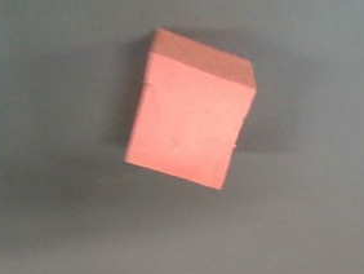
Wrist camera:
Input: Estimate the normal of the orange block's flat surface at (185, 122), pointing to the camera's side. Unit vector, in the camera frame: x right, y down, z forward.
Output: [-0.09, 0.31, -0.95]
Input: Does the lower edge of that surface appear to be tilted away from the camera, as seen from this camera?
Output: yes
